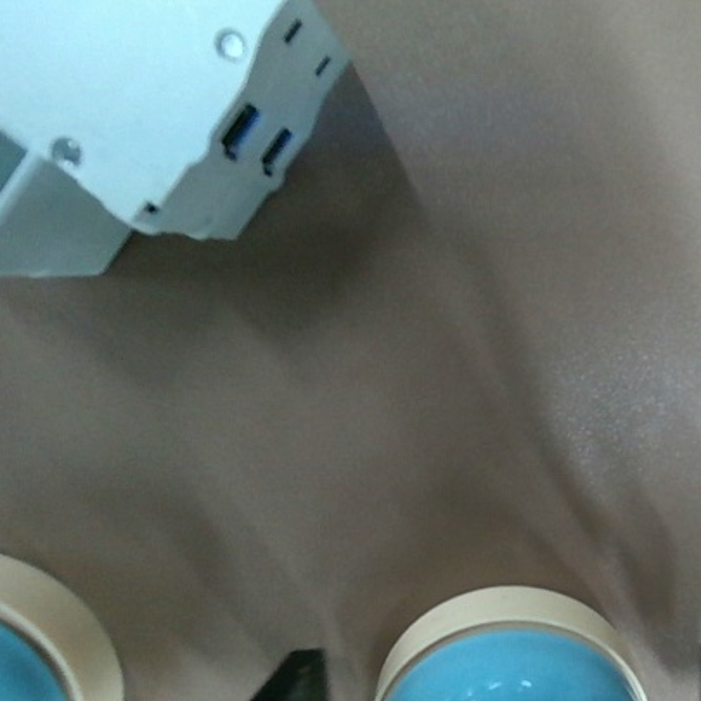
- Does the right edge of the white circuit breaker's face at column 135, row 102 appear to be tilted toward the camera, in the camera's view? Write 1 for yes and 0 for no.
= 1
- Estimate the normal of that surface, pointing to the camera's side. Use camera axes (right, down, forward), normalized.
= x=-0.18, y=0.13, z=-0.97
